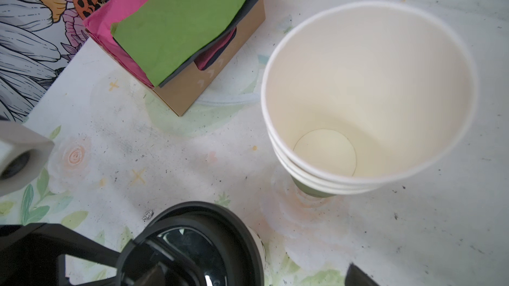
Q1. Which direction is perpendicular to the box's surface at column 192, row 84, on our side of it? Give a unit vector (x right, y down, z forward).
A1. (0.73, 0.56, -0.39)

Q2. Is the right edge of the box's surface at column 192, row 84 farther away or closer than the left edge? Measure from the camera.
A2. Farther away

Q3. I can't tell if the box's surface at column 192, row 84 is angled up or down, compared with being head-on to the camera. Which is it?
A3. Down

